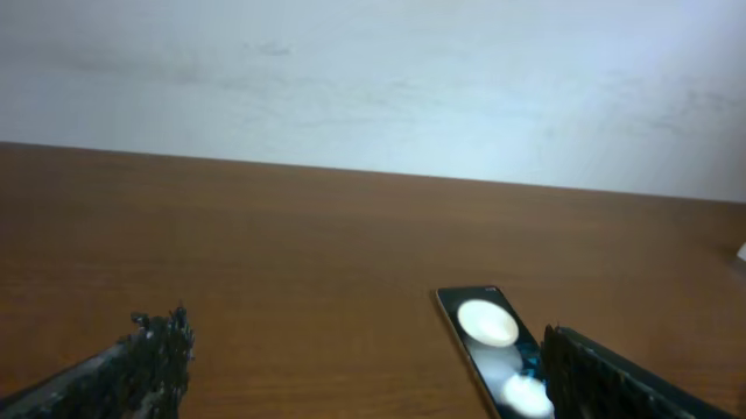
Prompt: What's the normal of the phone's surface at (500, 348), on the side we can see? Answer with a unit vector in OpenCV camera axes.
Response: x=0.12, y=-0.86, z=-0.49

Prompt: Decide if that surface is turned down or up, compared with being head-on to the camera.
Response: up

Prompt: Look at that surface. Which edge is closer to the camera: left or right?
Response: the left edge

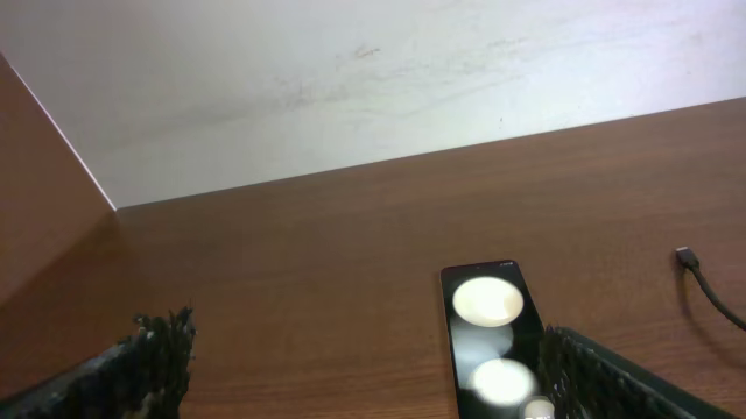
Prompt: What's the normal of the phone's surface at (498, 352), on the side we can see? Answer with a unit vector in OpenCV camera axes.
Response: x=-0.22, y=-0.83, z=-0.51

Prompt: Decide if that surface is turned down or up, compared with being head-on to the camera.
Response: up

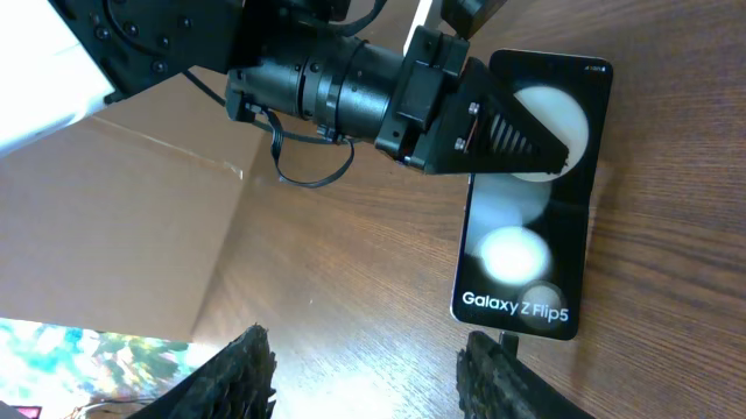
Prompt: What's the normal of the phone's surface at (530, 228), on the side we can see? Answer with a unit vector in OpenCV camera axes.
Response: x=-0.24, y=-0.07, z=-0.97

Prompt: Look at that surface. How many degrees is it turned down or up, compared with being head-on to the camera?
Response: 2° up

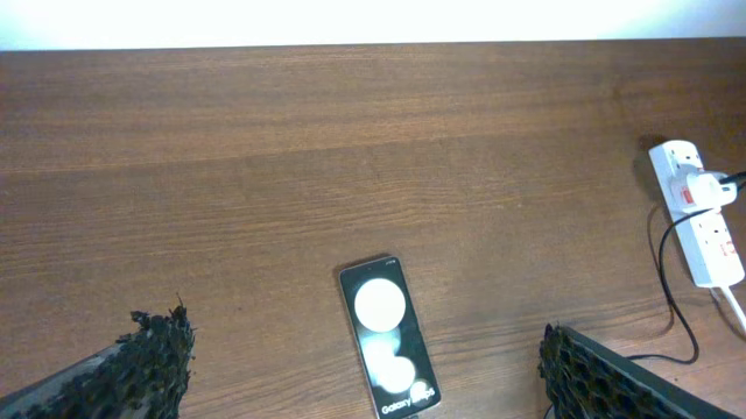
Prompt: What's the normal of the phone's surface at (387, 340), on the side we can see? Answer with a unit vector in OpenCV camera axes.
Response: x=0.19, y=-0.26, z=-0.95

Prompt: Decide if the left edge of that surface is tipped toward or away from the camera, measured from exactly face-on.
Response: toward the camera

